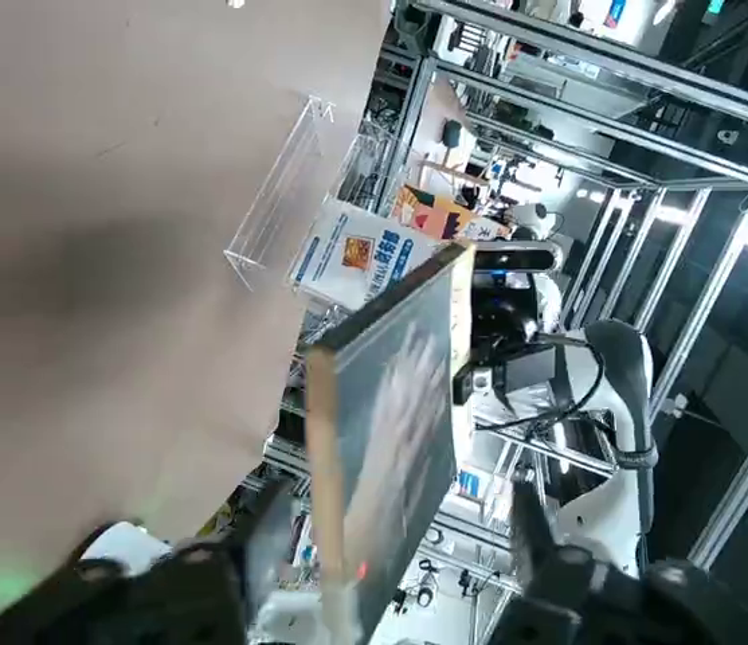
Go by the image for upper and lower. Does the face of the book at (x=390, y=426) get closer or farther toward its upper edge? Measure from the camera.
closer
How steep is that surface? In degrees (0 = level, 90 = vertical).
20°
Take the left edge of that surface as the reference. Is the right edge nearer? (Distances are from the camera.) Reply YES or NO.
NO
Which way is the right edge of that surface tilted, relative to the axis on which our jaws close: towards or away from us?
away from us
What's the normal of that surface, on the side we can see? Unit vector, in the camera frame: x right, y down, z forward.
(0.92, 0.10, -0.39)
